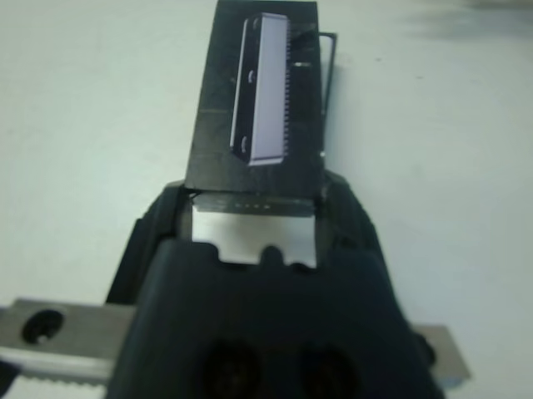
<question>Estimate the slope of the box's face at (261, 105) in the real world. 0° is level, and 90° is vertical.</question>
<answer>7 degrees</answer>
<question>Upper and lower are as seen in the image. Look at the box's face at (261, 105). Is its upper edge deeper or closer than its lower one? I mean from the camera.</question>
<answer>deeper</answer>
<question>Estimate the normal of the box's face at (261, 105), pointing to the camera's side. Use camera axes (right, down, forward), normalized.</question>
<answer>[0.01, -0.32, -0.95]</answer>
